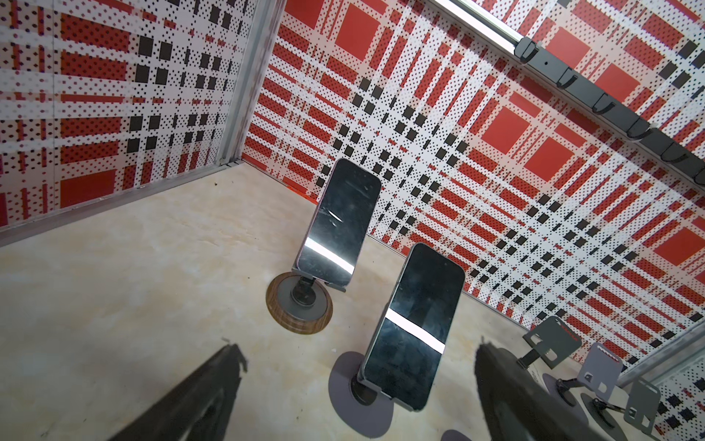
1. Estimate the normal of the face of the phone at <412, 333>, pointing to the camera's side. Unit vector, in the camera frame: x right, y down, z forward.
[0.19, -0.29, -0.94]
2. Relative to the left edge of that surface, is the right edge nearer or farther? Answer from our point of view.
Farther
